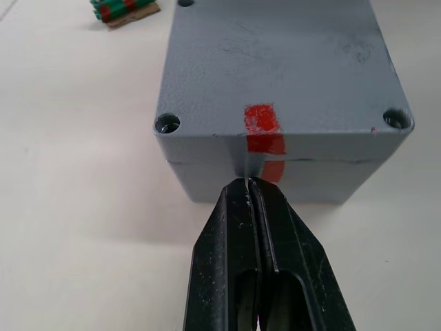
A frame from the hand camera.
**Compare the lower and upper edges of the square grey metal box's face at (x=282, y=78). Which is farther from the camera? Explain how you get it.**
Normal (right, down, forward): (-0.07, -0.45, -0.89)
Result: Upper.

